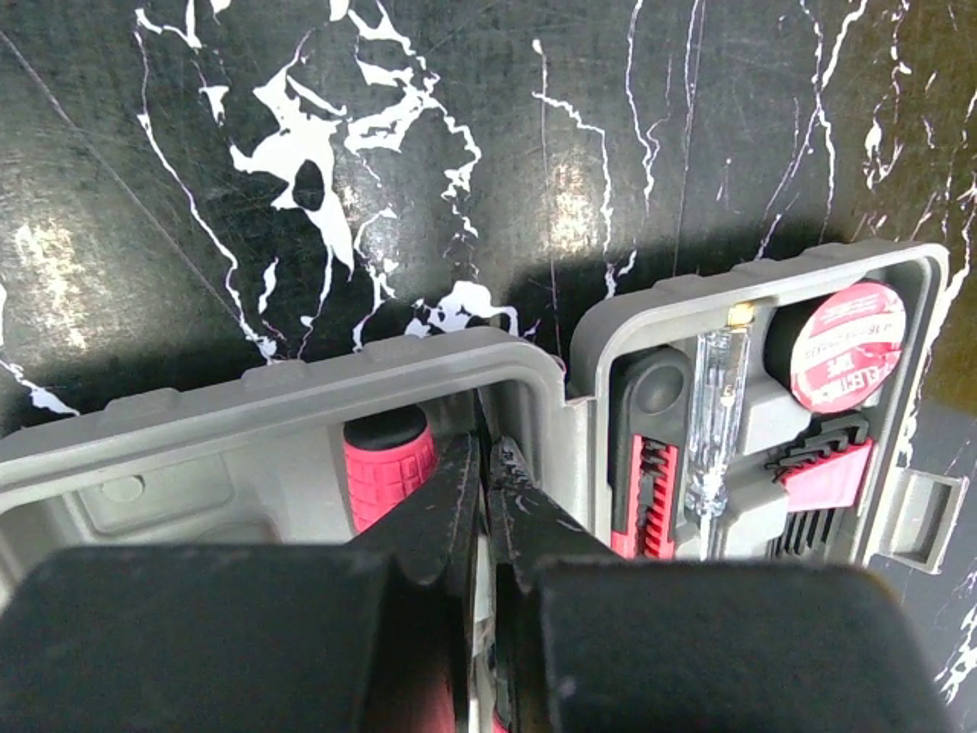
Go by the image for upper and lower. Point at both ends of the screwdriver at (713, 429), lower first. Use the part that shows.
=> (700, 559) and (726, 301)
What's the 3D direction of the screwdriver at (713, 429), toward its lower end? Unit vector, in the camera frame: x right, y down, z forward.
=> x=0.11, y=0.86, z=0.50
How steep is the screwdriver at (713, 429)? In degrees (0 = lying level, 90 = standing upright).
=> 3 degrees
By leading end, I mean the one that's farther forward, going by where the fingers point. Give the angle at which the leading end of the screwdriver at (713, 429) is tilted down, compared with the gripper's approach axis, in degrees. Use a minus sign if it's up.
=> -71
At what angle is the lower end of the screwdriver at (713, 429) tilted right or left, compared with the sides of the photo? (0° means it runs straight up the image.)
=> left by 6 degrees
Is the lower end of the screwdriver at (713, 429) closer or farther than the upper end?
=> farther
